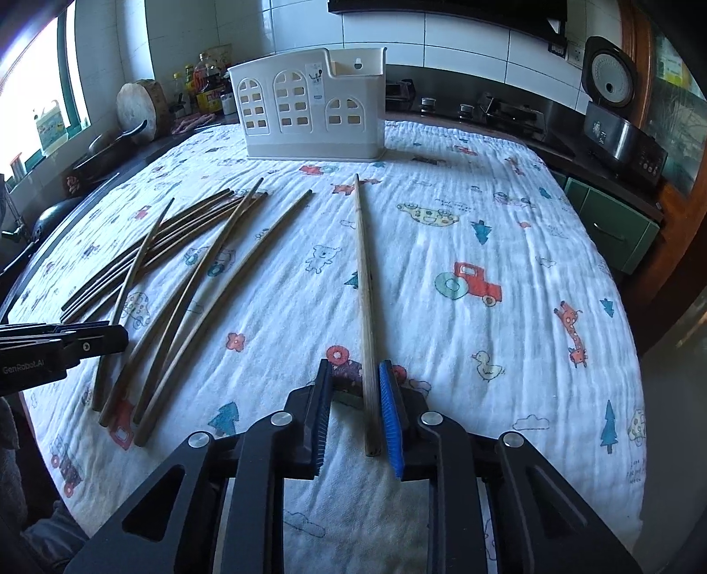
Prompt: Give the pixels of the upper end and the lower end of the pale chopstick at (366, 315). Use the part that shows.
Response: (356, 174) and (374, 456)

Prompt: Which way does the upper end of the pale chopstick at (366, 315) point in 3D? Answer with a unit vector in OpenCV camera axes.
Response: [-0.02, -0.75, 0.66]

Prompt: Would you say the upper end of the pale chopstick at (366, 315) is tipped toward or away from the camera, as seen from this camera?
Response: away

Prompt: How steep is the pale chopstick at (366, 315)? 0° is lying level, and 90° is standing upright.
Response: 1 degree

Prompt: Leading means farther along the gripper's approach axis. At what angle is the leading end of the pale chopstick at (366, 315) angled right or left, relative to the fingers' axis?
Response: 2 degrees left

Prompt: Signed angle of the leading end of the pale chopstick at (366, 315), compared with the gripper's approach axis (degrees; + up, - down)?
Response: 37

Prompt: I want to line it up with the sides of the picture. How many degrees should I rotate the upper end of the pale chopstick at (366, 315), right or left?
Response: turn it 4 degrees right

